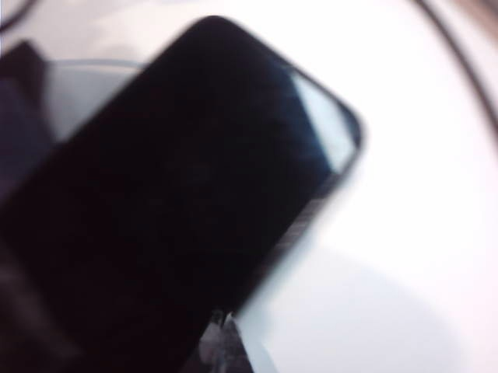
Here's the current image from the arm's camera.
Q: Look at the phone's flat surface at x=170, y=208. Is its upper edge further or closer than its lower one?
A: further
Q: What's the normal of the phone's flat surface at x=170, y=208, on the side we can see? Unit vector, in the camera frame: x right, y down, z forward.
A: [-0.04, -0.30, -0.95]
